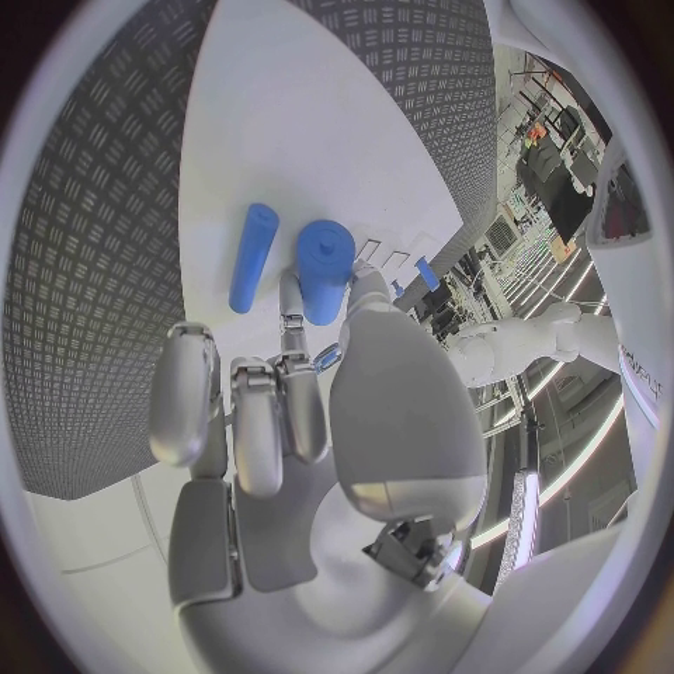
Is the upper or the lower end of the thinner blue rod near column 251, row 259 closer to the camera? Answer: Upper
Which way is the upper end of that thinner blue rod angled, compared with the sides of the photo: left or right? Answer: Right
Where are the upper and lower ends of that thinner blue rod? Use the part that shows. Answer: column 266, row 205 and column 238, row 313
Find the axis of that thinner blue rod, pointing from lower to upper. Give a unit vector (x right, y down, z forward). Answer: x=0.53, y=-0.55, z=-0.64
